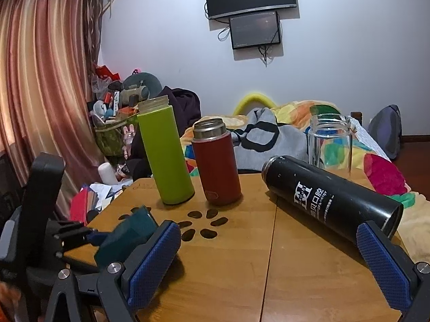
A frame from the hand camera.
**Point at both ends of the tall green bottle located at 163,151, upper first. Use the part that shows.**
152,98 and 178,203

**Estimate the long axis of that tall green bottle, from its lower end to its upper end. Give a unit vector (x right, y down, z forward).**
x=-0.18, y=-0.92, z=-0.33

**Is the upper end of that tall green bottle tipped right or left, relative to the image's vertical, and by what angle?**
Left by 14°

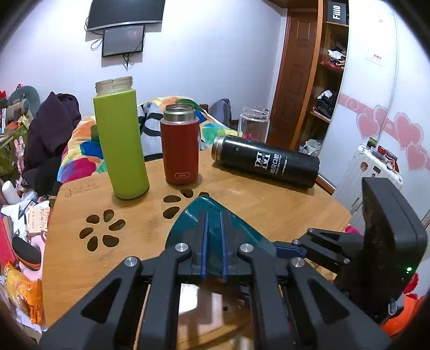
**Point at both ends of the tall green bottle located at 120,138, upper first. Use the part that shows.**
114,78 and 133,198

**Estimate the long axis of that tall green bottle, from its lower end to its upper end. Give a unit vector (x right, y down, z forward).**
x=0.07, y=-0.83, z=-0.55

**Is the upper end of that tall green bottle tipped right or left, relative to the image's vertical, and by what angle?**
Left by 9°

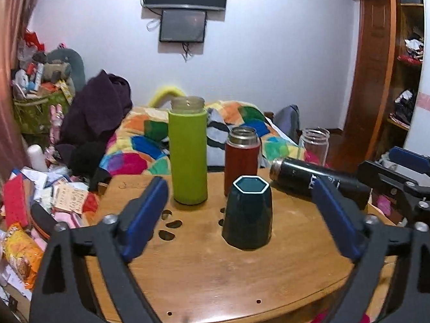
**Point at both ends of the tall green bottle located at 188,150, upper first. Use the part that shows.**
187,96 and 192,204

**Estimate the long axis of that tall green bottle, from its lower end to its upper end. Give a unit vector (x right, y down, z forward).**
x=0.00, y=-0.90, z=-0.44

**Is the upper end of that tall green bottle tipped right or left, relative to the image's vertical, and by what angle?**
Left by 3°

